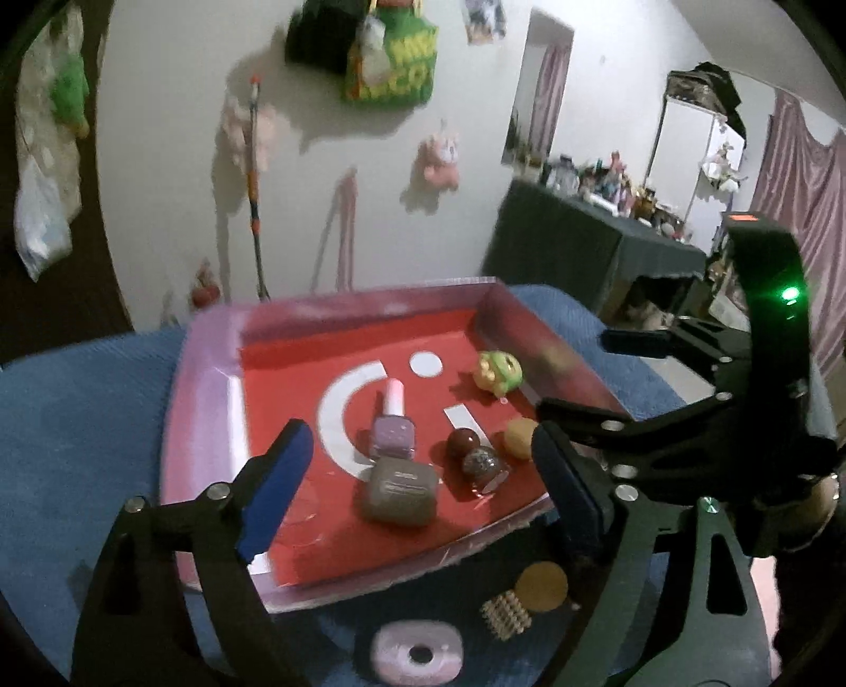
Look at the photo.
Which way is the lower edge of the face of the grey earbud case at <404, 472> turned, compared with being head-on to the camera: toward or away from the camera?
toward the camera
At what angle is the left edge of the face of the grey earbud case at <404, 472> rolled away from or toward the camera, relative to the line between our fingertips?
8 degrees toward the camera
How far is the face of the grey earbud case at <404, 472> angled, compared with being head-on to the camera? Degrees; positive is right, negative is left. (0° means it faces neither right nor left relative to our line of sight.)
8
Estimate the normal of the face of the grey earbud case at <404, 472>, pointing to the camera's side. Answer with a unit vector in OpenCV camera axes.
x=0.16, y=-0.77, z=-0.62
